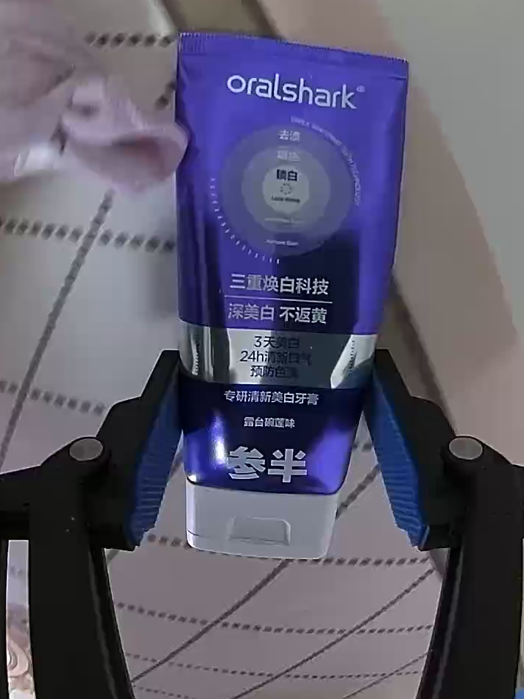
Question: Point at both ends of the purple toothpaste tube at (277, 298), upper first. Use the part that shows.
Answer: (296, 36) and (256, 557)

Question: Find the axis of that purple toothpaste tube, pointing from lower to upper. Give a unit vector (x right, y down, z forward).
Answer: [0.06, -0.93, -0.36]

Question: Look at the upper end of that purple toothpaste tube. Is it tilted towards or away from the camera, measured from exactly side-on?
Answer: Towards.

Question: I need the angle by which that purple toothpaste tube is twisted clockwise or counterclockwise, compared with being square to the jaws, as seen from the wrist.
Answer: 4 degrees clockwise.

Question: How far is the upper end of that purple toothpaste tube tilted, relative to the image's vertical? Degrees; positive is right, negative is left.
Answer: 4

